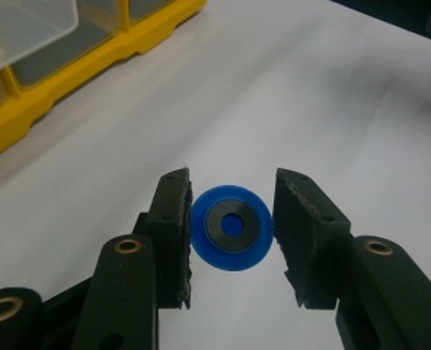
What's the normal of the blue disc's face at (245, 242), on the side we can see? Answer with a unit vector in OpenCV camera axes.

[0.09, -0.30, -0.95]

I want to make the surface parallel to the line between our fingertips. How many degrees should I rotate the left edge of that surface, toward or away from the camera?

turn it 4° away from the camera

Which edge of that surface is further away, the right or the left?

the right edge

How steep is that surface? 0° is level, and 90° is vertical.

18°

